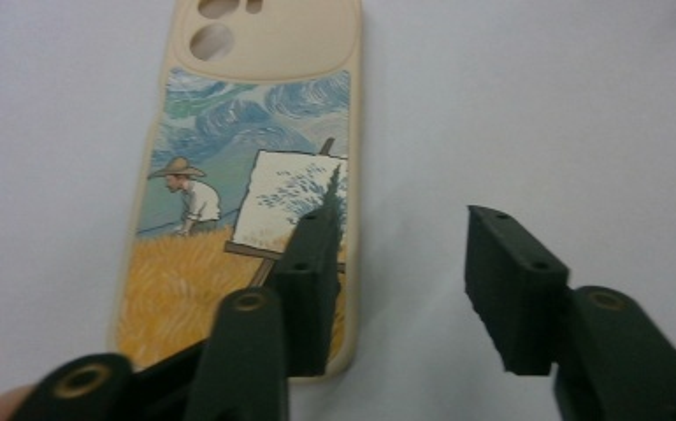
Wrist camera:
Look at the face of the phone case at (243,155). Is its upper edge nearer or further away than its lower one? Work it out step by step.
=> Normal (right, down, forward): (-0.05, -0.36, -0.93)
Result: Further away.
